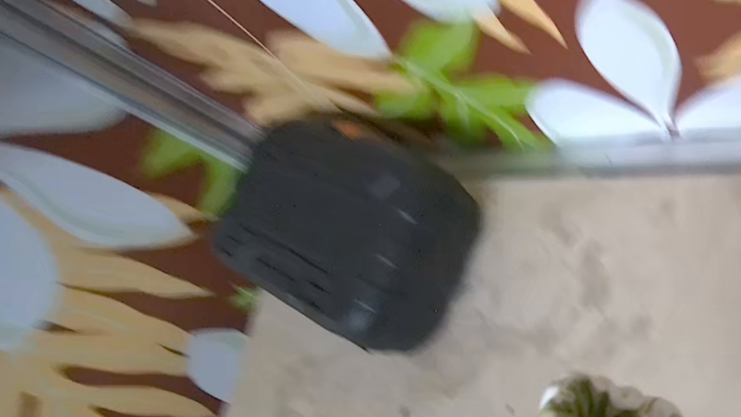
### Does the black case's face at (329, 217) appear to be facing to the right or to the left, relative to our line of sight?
left

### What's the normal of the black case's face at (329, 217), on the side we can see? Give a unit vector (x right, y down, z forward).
[-0.75, -0.40, -0.52]

